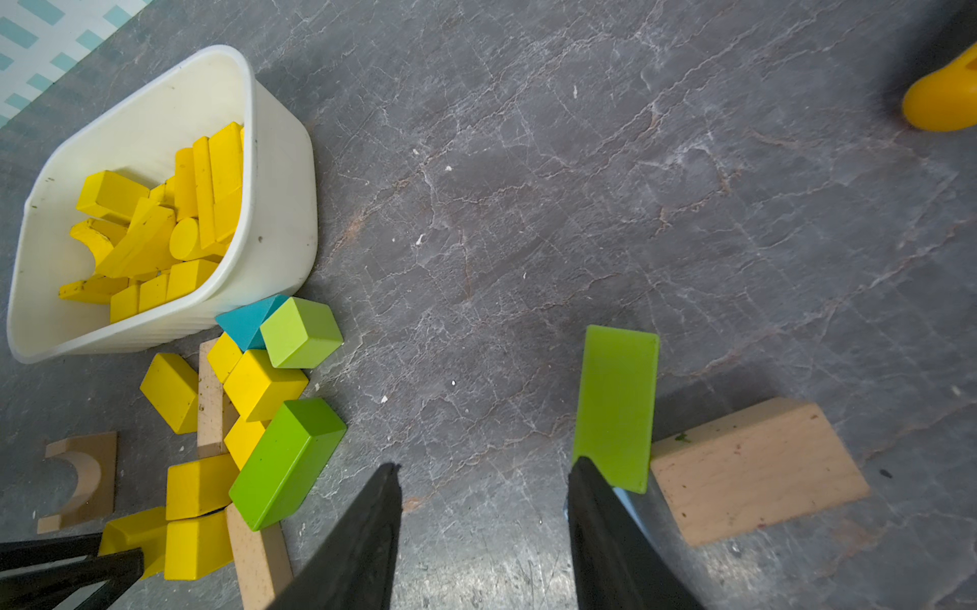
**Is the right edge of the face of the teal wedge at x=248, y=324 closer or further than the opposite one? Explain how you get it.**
Normal (right, down, forward): x=-0.30, y=-0.16, z=-0.94
Result: Closer.

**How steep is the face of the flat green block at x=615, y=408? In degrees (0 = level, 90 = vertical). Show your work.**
Normal (right, down, forward): x=-0.33, y=-0.18, z=-0.93
Up: x=-0.31, y=-0.17, z=-0.94
Result: 1 degree.

